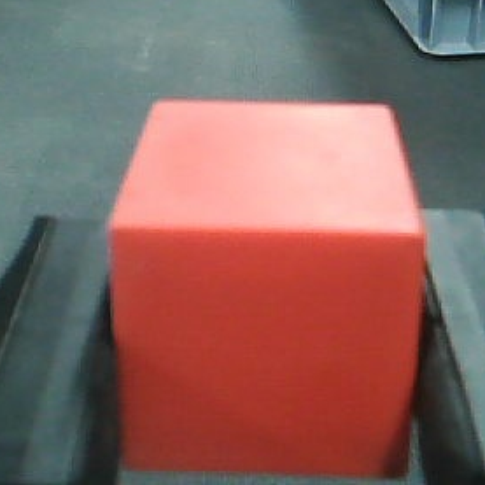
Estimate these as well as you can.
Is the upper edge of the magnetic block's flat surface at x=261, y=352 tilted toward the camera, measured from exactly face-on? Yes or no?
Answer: yes
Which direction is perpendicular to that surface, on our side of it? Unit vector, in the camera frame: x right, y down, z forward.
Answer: (-0.02, 0.62, -0.79)
